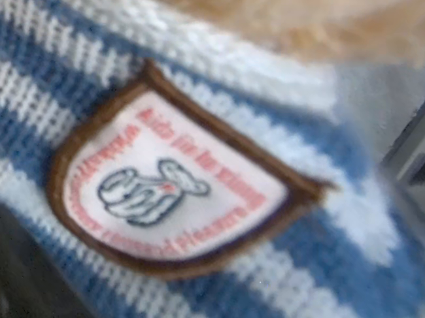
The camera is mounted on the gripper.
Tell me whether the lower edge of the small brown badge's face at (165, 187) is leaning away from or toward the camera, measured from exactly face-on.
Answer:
Away.
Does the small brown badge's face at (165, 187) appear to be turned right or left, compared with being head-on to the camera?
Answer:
Right.
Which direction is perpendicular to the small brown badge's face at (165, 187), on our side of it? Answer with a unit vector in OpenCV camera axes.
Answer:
[0.33, 0.44, -0.84]
